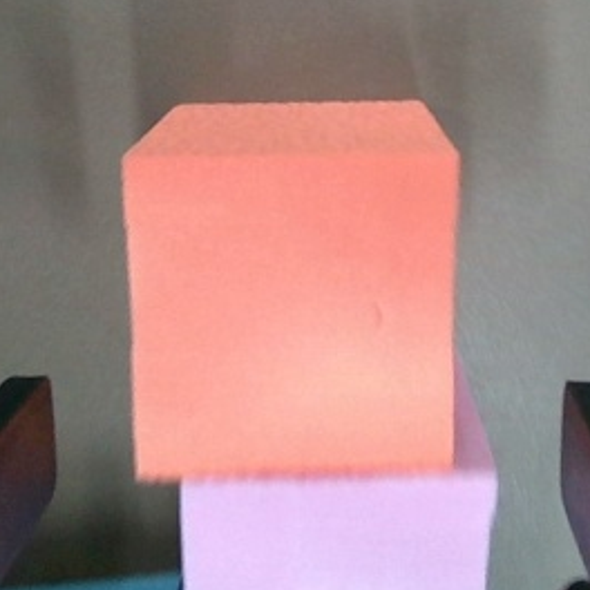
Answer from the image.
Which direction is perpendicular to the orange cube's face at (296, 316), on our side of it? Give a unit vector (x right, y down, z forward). [-0.04, 0.35, -0.94]
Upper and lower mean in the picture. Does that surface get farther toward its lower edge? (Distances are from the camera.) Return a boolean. True
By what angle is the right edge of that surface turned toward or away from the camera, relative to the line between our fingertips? Away by 2 degrees.
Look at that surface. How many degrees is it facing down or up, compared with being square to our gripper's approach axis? Down by 3 degrees.
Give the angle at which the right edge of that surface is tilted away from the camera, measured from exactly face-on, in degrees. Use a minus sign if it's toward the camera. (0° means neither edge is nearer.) -3
